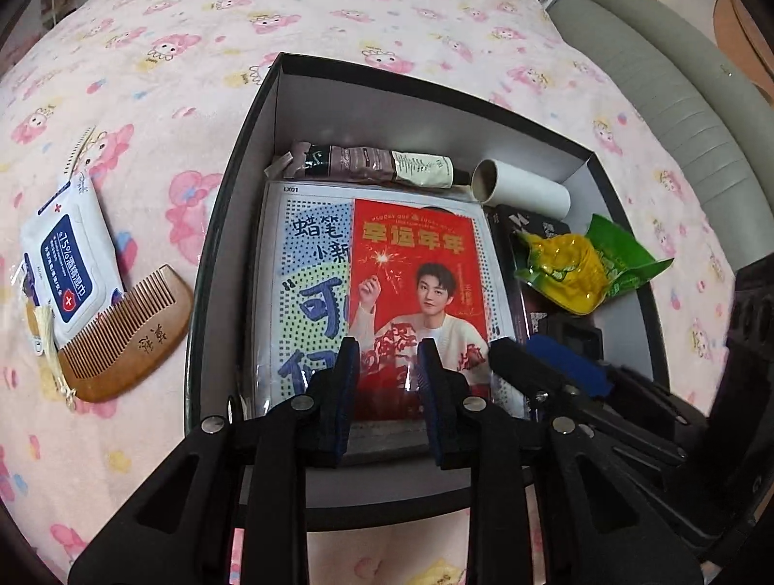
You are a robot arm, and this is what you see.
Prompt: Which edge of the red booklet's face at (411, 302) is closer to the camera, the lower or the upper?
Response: the lower edge

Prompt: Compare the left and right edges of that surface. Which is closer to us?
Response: the left edge

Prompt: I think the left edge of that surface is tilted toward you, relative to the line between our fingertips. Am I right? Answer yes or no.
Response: yes

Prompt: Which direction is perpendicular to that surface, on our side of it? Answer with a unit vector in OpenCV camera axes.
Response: (0.28, -0.33, -0.90)

